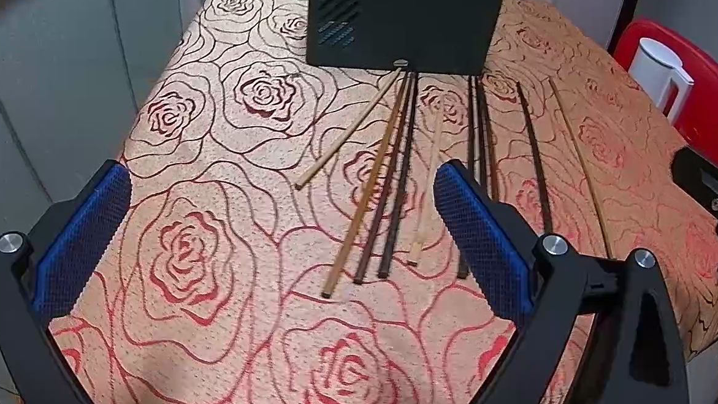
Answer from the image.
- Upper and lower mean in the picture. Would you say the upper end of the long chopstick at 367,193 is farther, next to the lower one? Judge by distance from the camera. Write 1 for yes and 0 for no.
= 1
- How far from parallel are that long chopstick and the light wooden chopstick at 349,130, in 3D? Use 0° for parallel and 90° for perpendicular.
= 12 deg
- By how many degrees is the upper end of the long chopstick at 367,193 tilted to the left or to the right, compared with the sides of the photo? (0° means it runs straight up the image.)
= To the right by 21 deg
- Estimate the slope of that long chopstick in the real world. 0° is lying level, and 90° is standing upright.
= 1 deg
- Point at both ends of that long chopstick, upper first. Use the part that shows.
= 403,86 and 323,297
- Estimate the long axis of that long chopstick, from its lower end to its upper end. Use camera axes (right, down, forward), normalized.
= (0.28, -0.75, 0.60)
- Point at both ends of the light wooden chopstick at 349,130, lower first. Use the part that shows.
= 296,189 and 401,69
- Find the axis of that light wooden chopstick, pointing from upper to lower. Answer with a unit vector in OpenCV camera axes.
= (-0.46, 0.66, -0.59)
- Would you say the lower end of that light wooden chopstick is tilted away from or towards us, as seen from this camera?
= Towards us
